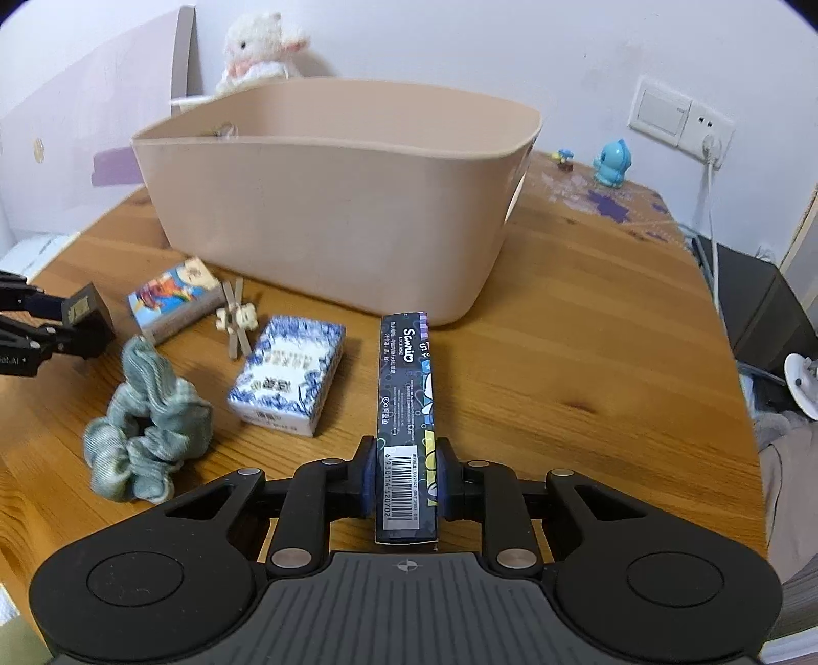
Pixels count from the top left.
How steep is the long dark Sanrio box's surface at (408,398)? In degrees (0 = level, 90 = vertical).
10 deg
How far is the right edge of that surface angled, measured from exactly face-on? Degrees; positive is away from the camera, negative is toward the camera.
-8
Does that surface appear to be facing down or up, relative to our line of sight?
up
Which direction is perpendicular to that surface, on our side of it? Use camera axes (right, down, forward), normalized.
[-0.11, -0.65, -0.75]
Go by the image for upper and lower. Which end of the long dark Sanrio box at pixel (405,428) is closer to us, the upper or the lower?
the lower end
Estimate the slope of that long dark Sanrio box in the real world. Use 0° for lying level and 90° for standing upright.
5 deg
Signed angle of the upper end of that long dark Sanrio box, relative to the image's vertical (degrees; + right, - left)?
0
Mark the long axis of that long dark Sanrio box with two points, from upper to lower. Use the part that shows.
(406,312) and (405,544)
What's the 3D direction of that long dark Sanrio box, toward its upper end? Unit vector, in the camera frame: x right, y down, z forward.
[0.00, -0.78, 0.63]
